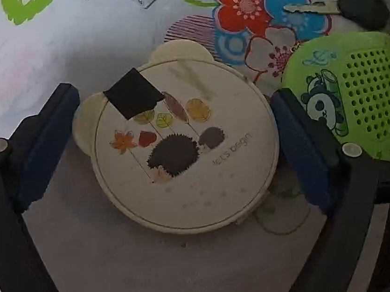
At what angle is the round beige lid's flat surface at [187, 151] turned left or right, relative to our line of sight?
3 degrees right
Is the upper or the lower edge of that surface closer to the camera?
the lower edge
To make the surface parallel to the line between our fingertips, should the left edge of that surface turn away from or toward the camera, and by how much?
turn it 1 degree toward the camera
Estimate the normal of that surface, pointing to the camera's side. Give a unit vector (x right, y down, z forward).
x=0.07, y=-0.19, z=-0.98
